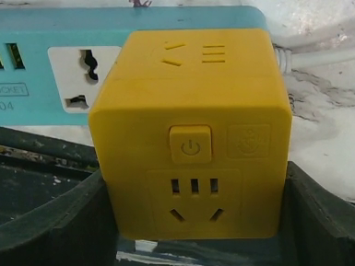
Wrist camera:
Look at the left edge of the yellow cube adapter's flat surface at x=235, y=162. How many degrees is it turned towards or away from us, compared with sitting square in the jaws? towards by 2 degrees
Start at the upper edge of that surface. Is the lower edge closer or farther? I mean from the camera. farther
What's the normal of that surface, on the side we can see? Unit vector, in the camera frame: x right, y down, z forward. (-0.07, 0.55, -0.83)
